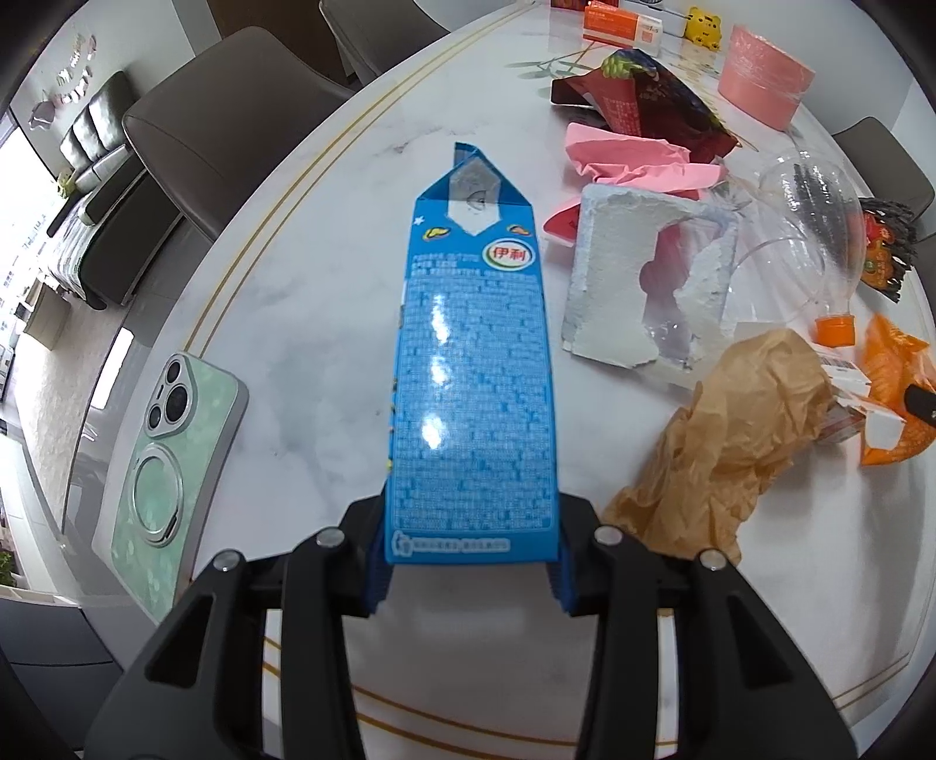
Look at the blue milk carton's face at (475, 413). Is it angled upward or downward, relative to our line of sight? up
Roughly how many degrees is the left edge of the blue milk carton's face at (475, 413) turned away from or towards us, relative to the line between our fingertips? 2° towards
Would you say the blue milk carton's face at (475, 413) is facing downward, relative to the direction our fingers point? no
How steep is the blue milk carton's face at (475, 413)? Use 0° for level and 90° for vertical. 7°
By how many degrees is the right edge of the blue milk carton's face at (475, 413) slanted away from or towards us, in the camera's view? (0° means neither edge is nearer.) 4° away
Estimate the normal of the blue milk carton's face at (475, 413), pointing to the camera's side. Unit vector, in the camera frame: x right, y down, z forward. (0.04, -0.30, -0.95)
